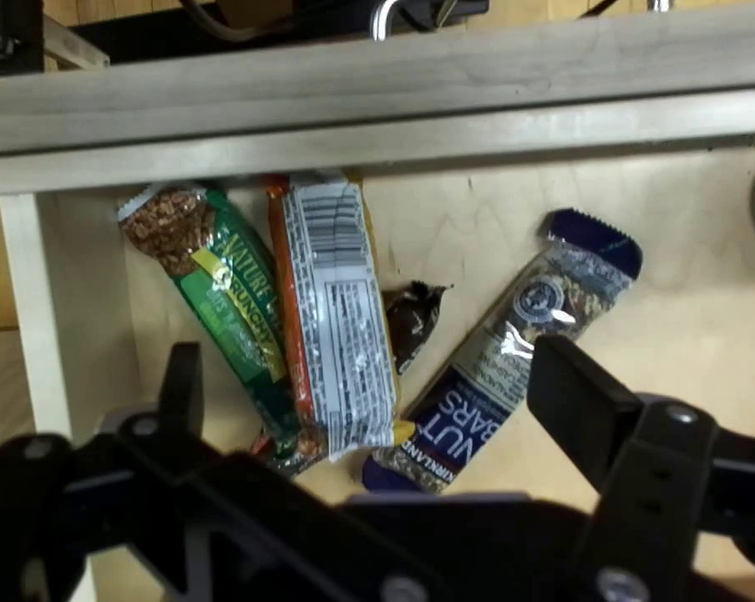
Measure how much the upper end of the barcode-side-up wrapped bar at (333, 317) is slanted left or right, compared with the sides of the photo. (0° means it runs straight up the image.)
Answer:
Left by 9°
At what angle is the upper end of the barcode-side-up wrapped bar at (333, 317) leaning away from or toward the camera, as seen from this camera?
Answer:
Away from the camera by 4°
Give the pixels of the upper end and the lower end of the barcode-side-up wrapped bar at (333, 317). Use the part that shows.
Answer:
(312, 181) and (356, 457)
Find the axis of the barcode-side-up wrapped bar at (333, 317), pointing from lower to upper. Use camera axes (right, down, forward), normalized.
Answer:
x=-0.16, y=-0.98, z=0.08
